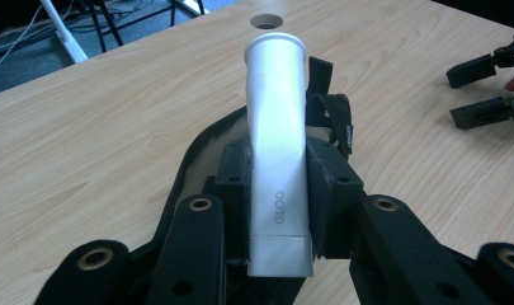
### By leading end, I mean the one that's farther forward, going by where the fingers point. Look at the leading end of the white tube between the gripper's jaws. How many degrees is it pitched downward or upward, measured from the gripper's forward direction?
upward by 53 degrees

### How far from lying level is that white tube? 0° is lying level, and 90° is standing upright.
18 degrees

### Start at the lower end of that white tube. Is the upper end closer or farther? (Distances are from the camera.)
farther

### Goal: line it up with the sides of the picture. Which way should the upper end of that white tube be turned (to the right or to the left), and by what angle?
turn it to the right by 1 degree

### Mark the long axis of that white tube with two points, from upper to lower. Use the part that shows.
<275, 32> and <278, 277>

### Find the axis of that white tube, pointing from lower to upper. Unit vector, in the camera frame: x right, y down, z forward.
x=0.01, y=-0.94, z=0.34

